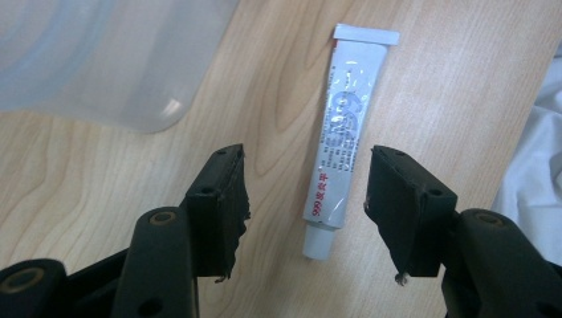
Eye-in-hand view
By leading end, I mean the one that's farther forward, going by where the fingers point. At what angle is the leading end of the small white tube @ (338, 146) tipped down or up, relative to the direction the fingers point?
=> up by 63°
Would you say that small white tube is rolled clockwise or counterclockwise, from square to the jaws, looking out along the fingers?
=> clockwise
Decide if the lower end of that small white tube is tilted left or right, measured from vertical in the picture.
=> left
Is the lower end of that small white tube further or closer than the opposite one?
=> closer
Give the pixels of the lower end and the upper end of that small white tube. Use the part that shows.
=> (314, 259) and (363, 27)
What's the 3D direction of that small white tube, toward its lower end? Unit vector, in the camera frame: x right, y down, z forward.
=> (-0.24, 0.96, -0.16)
